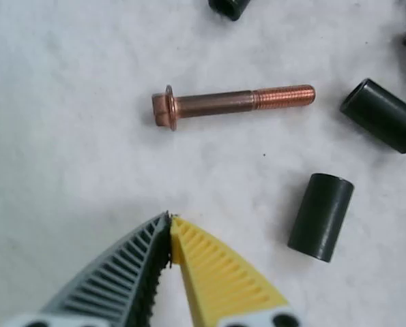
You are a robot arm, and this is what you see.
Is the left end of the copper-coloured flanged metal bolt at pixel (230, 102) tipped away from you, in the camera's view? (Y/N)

N

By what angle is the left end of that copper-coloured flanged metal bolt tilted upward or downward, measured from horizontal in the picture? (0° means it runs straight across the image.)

Downward by 6 deg

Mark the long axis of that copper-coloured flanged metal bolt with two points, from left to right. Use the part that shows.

(153, 111) and (315, 93)

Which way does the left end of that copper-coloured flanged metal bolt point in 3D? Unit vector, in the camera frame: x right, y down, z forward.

[-0.99, 0.11, -0.08]

